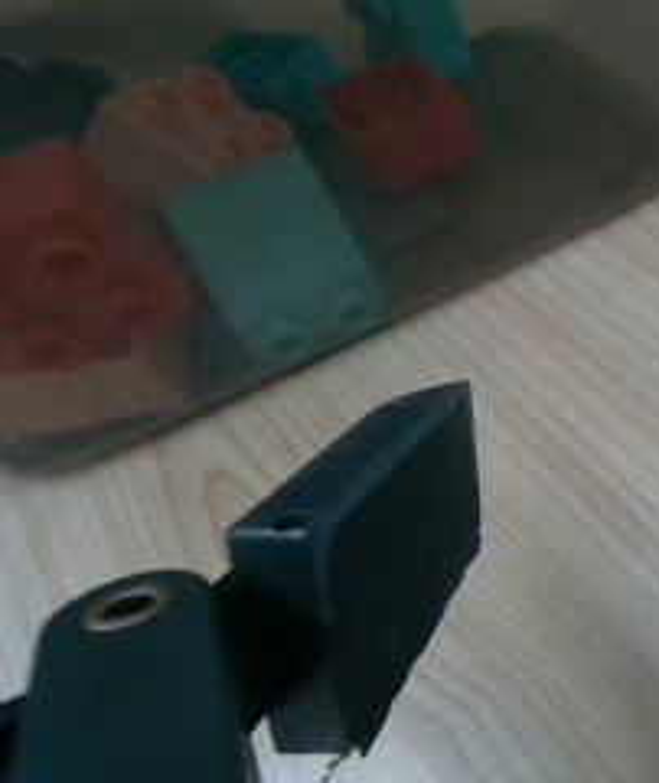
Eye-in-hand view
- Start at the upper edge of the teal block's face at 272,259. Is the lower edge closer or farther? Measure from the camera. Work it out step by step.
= Normal (right, down, forward): (0.24, 0.63, -0.74)
Result: Farther.
